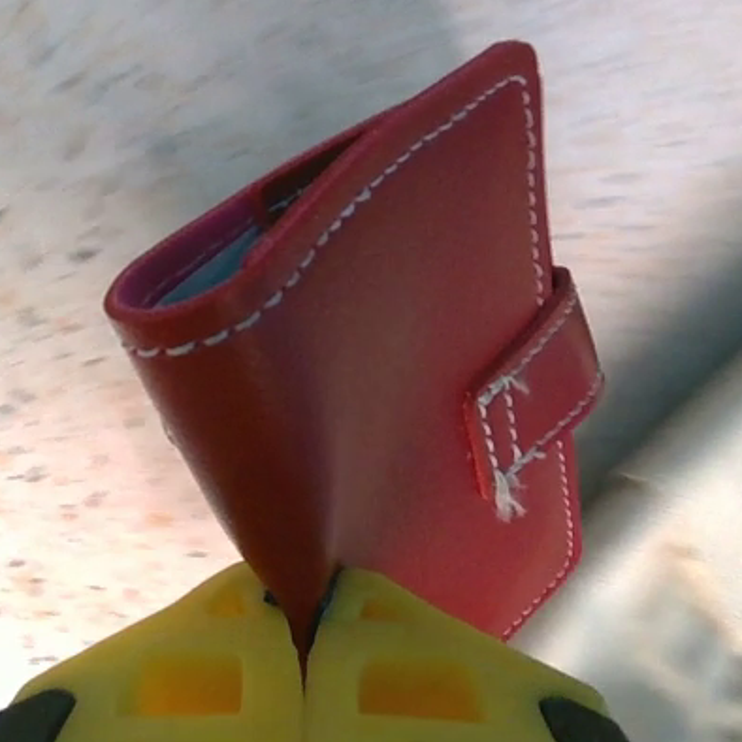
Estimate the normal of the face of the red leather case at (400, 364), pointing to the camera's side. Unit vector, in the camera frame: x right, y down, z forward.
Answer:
(0.79, 0.19, -0.58)
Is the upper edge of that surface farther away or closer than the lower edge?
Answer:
closer
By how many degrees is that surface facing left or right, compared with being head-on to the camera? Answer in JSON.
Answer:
{"direction": "right", "degrees": 56}
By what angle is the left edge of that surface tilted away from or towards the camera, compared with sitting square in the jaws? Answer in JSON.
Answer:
{"direction": "towards", "degrees": 48}
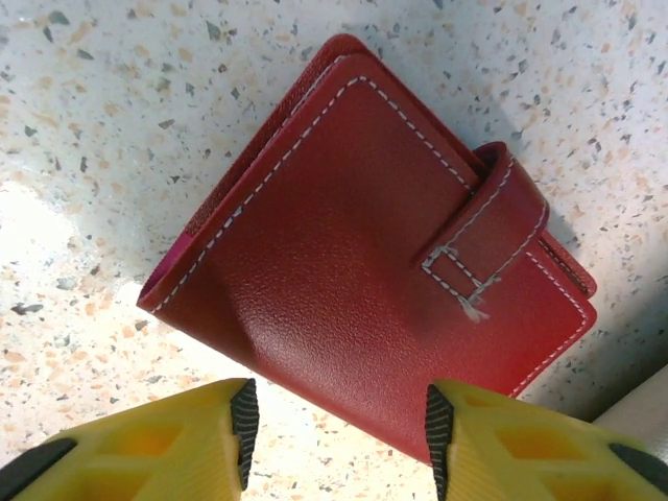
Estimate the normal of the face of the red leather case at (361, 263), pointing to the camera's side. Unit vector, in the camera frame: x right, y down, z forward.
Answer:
(0.19, 0.33, -0.92)
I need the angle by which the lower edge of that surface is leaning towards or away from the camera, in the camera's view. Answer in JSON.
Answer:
{"direction": "away", "degrees": 22}
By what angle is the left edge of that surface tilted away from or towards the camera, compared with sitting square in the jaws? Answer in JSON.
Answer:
{"direction": "towards", "degrees": 12}
